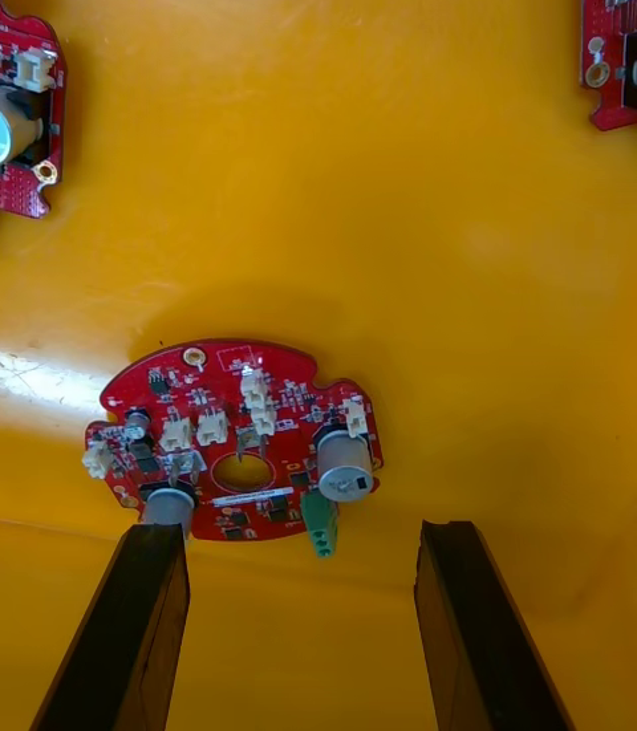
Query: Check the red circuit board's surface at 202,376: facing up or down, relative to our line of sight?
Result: down
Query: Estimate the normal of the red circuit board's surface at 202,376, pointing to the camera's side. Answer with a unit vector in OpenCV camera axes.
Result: x=0.05, y=0.63, z=-0.78
